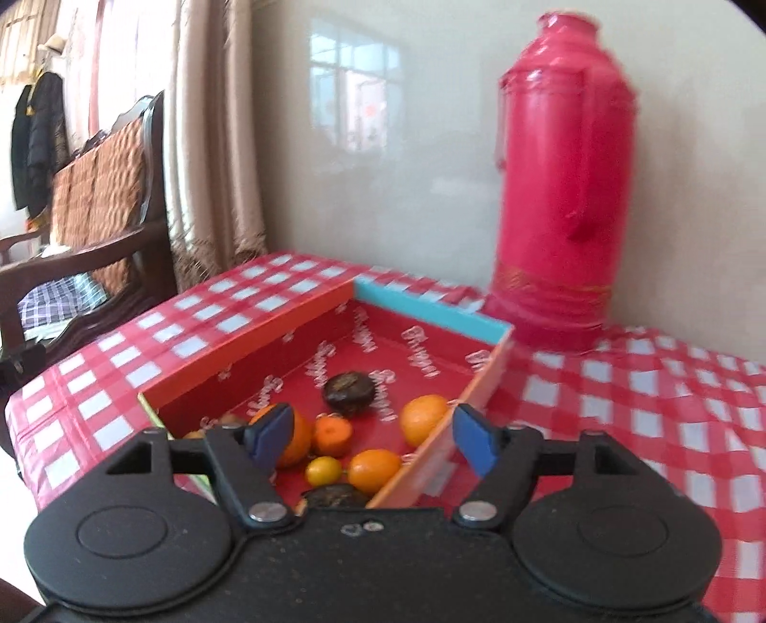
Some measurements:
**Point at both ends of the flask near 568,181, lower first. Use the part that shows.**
543,351 and 562,11

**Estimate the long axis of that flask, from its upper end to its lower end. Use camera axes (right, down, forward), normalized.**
(0.03, 0.89, 0.45)

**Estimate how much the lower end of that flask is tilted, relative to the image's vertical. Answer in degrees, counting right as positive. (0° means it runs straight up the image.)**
-3

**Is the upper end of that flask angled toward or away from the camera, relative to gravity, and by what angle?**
0°

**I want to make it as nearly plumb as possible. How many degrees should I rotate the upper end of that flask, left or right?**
turn it 3° right

